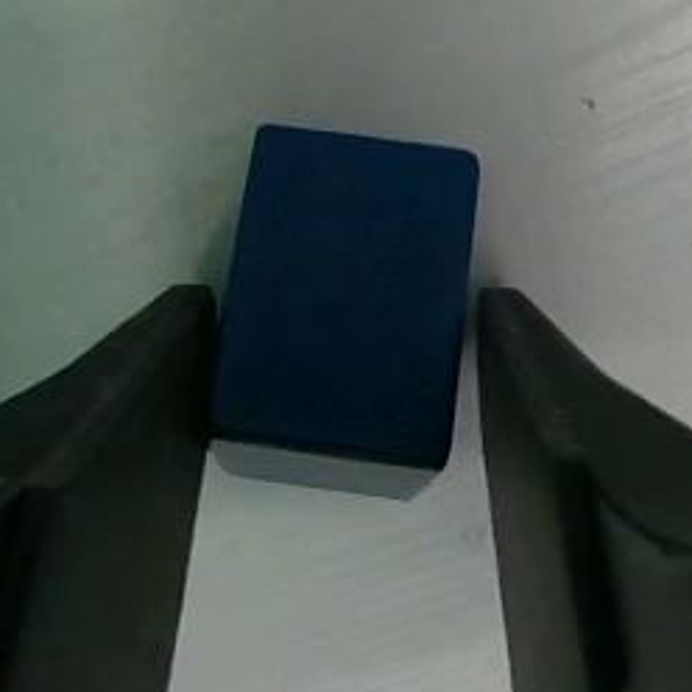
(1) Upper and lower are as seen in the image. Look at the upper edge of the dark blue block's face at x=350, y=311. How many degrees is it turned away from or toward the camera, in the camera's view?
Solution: 3 degrees away from the camera.
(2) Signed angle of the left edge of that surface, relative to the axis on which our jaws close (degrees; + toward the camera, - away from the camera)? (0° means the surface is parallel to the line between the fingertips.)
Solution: 1
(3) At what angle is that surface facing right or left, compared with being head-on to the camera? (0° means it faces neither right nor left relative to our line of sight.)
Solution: 0 degrees.
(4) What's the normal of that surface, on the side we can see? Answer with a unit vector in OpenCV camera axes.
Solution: (0.00, -0.02, -1.00)
